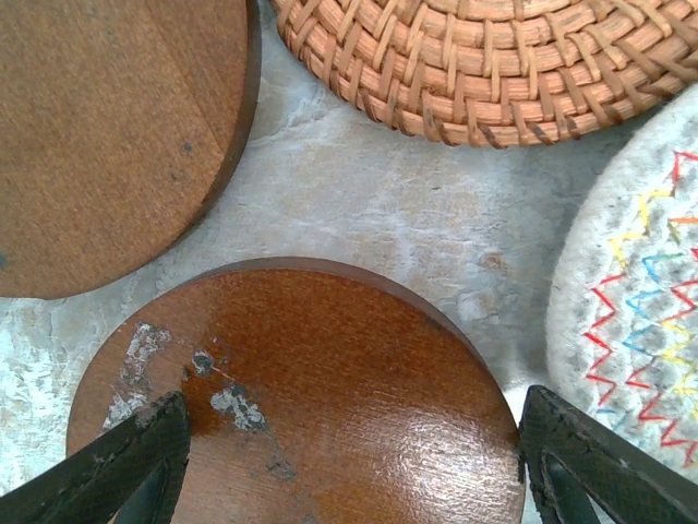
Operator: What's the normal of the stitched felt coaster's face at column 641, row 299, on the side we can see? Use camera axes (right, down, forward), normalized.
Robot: x=0.00, y=0.21, z=-0.98
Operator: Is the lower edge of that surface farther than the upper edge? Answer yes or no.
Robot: yes
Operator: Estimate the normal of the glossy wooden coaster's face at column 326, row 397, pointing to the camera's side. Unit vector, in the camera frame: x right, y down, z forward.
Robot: x=-0.07, y=0.19, z=-0.98
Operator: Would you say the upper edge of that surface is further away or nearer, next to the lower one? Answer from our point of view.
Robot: nearer
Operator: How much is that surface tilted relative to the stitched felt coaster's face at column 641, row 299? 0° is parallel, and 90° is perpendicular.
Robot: 4 degrees
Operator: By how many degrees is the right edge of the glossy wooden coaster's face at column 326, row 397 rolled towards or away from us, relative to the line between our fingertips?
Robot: 4 degrees towards us
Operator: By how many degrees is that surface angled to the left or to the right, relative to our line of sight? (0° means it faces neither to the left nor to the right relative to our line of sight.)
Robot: 8 degrees to the left
